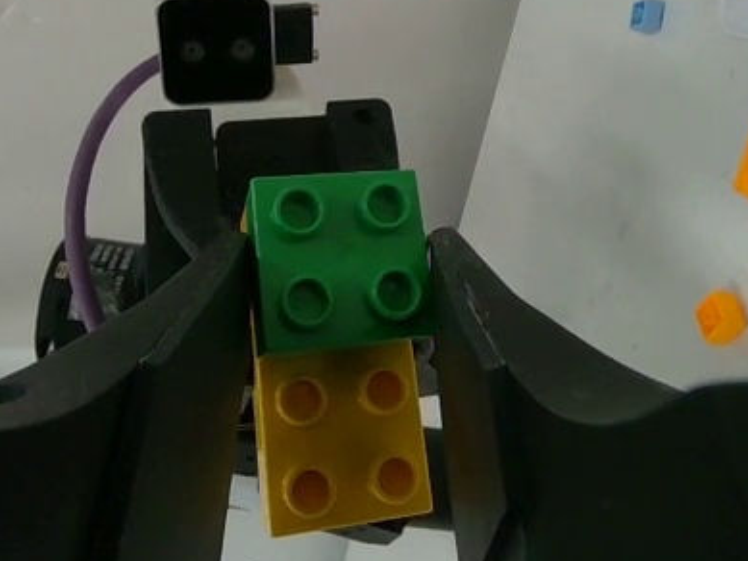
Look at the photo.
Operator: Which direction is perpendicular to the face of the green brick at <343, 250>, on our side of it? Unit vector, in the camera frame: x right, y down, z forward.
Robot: [0.17, -0.18, -0.97]
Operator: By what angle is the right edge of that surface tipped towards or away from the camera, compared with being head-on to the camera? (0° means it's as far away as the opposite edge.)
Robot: away from the camera by 8°
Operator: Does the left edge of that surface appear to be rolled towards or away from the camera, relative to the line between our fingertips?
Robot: towards the camera
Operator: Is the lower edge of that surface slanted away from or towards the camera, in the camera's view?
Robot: towards the camera
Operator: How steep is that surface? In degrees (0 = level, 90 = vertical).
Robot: 88°
